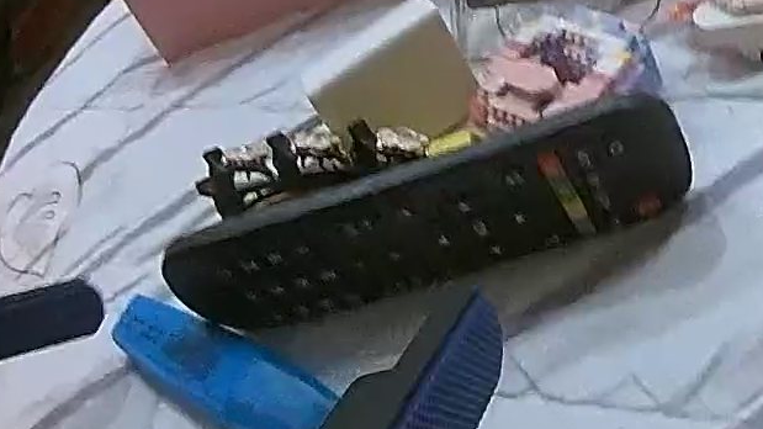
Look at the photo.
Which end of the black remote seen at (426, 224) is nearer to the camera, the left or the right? Right.
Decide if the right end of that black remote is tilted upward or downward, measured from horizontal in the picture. Up.
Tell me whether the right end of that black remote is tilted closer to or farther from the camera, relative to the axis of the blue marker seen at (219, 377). Farther.
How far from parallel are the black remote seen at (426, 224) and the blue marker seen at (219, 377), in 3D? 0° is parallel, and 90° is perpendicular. 29°.
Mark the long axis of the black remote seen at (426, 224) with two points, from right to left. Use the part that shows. (686, 145) and (171, 300)
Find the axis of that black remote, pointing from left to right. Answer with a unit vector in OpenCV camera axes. x=0.88, y=-0.27, z=-0.39
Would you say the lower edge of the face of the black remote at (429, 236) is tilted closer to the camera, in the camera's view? No.
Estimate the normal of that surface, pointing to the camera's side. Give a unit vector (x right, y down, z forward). x=-0.14, y=0.64, z=-0.75
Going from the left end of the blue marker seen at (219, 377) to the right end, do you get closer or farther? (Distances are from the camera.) Closer.
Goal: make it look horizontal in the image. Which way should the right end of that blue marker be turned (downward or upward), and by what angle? Turn it 27° up.
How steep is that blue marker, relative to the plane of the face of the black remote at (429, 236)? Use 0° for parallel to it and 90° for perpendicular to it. 28°.
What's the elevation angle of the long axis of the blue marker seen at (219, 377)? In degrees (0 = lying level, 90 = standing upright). 1°.
